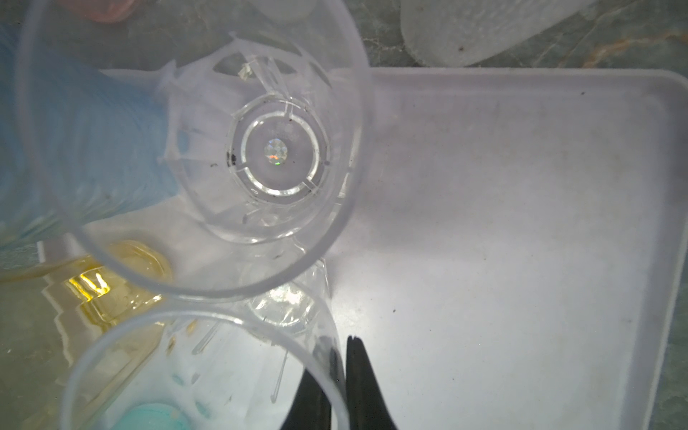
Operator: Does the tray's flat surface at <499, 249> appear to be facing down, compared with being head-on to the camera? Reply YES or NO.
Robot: YES
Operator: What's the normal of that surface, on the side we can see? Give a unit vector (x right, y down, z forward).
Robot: [0.03, 0.15, -0.99]
